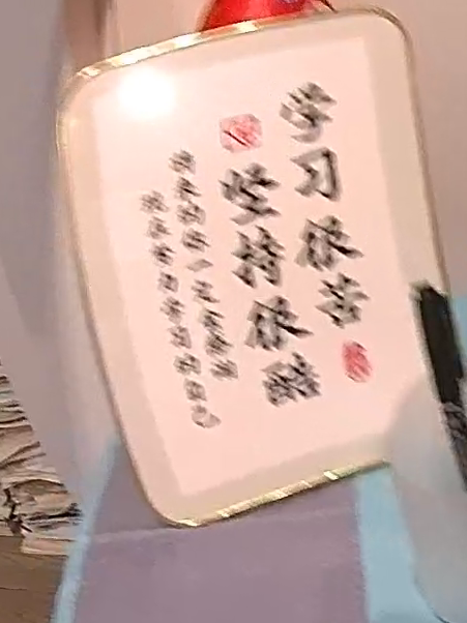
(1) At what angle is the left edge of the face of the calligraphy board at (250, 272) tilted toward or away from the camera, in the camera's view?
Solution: Away from the camera by 2°.
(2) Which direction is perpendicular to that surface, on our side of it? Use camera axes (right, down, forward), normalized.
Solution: x=-0.05, y=0.07, z=-1.00
